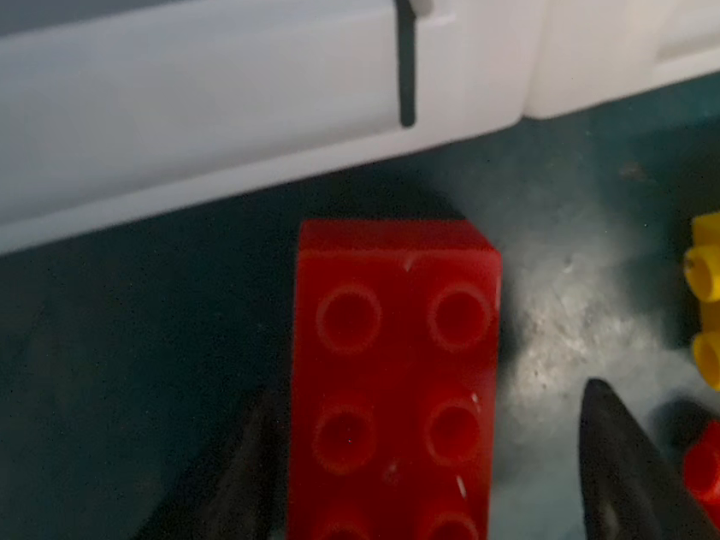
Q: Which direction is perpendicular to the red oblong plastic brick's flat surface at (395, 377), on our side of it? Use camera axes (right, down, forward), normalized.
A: x=-0.01, y=0.31, z=-0.95
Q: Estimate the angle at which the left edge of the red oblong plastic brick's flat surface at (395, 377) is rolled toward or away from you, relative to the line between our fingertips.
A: 5° toward.
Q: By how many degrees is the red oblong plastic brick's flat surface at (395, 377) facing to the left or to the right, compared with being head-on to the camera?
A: 4° right.
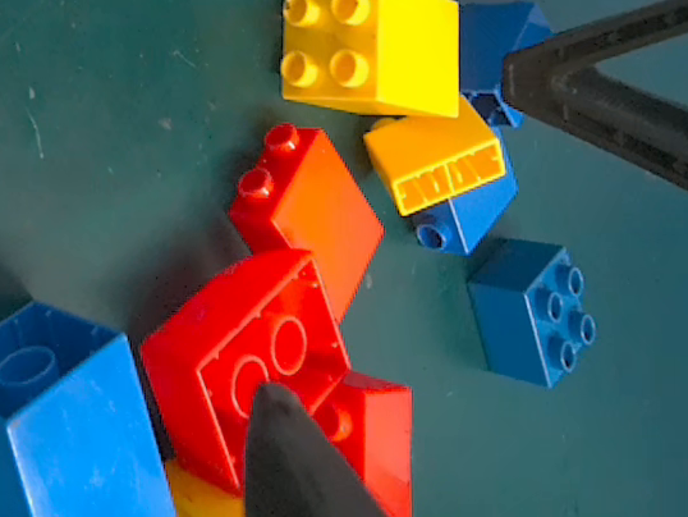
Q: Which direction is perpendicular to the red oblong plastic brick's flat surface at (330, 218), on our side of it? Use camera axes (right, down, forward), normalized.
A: x=0.80, y=0.10, z=-0.59
